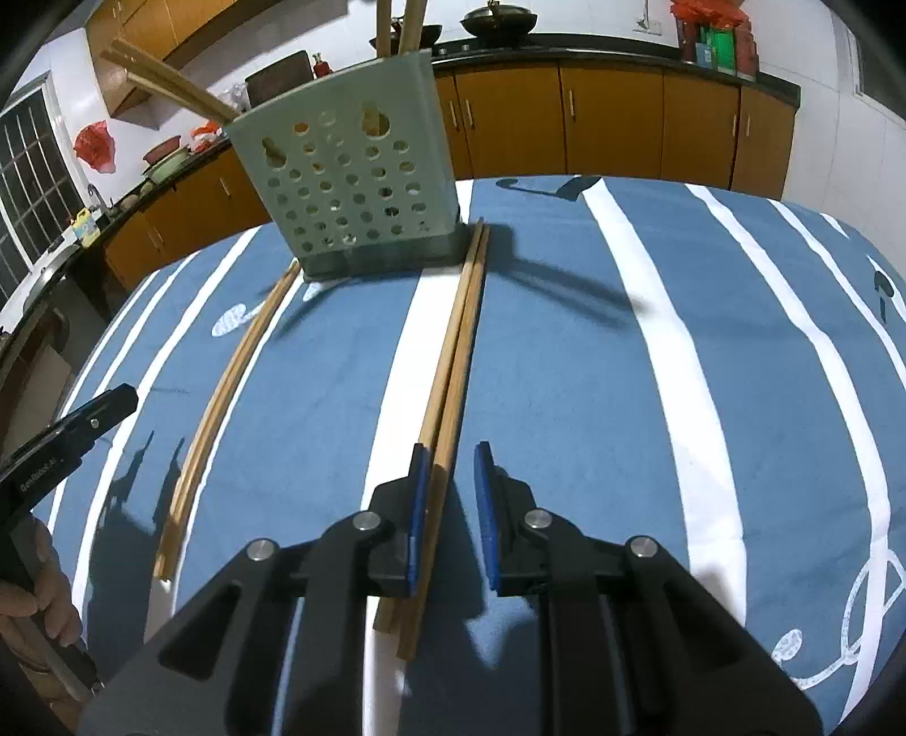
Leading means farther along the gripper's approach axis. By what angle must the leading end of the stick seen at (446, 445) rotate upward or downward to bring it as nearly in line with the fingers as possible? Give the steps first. Ends: upper (485, 227); lower (405, 660)
Axis, lower to upper (right, down, forward): [0.16, -0.79, 0.59]
Fingers: [-0.01, -0.25, 0.97]
Result: Turn it 39 deg down.
